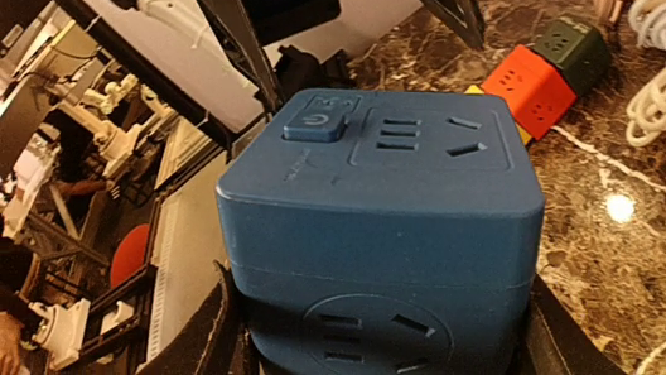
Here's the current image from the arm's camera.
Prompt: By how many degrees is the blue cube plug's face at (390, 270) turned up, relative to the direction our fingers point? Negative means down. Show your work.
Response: Normal (right, down, forward): [-0.21, 0.47, -0.86]
Fingers: [0.12, -0.65, 0.75]
Result: 13

